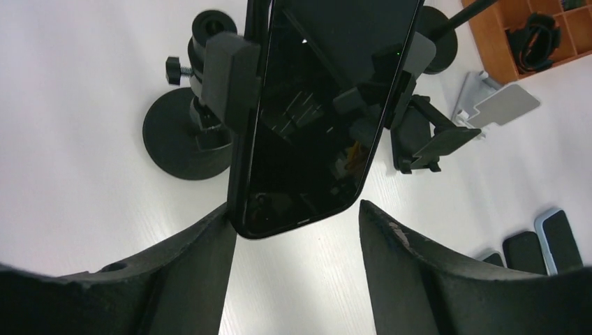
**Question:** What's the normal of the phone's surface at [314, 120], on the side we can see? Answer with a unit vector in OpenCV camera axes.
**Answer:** [0.52, 0.45, -0.73]

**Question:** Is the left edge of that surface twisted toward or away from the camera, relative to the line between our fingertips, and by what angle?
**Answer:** 31° toward the camera

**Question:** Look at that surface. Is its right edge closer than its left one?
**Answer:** No

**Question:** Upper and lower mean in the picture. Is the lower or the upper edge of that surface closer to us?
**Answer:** The upper edge

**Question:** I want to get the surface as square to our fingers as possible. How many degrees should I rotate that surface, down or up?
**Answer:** Turn it 18° down

